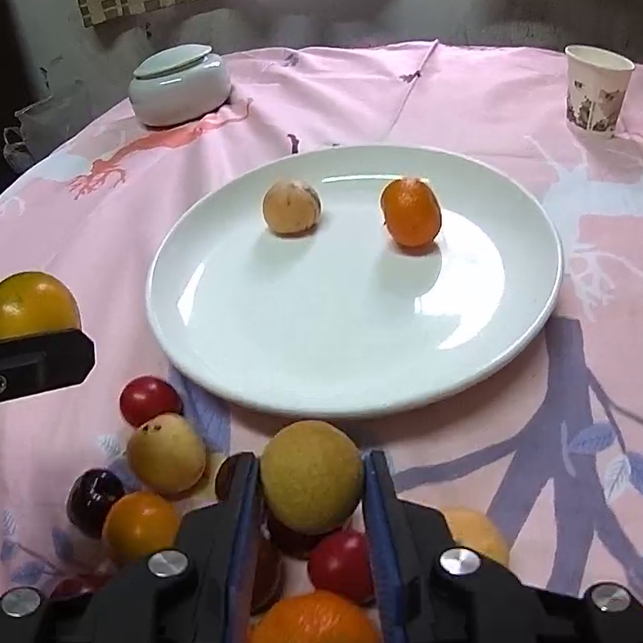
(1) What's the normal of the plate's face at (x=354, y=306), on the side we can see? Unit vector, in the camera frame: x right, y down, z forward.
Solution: (-0.16, -0.69, -0.70)
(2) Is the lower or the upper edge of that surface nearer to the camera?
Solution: The lower edge.
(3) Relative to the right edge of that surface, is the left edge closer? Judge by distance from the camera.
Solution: No.
